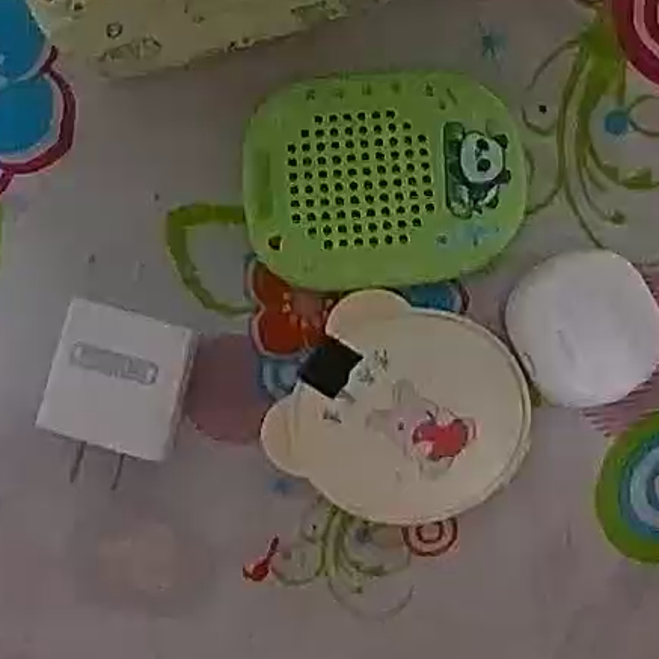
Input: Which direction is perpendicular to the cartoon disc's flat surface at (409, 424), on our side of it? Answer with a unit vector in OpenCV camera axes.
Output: [0.01, 0.01, -1.00]
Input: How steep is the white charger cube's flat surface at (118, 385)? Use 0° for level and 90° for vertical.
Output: 1°.
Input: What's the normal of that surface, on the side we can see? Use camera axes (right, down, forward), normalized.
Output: [0.01, 0.00, -1.00]
